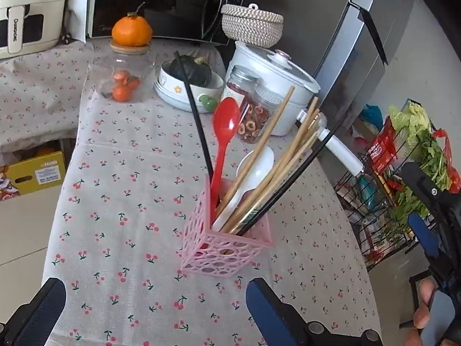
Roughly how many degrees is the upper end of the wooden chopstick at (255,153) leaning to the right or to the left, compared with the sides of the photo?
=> right by 31 degrees
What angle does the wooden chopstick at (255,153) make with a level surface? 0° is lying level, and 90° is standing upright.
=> 59 degrees
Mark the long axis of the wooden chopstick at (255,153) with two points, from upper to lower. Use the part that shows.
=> (293,86) and (213,219)
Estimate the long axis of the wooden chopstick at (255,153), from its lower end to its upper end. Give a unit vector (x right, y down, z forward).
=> x=0.53, y=-0.84, z=-0.12
